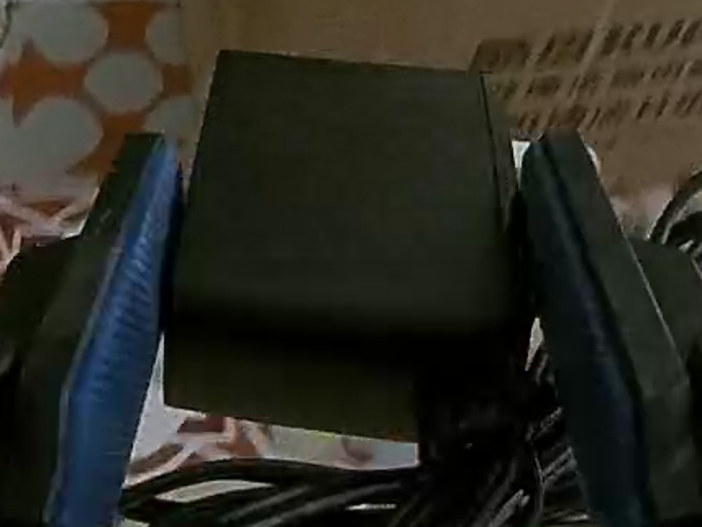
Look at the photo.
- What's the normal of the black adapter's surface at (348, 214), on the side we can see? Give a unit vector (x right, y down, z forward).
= x=0.06, y=-0.49, z=-0.87
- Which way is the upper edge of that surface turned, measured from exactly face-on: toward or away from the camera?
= Away.
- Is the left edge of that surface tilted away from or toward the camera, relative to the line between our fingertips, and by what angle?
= Toward by 2°.
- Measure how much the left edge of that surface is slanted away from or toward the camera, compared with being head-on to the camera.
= Toward by 4°.
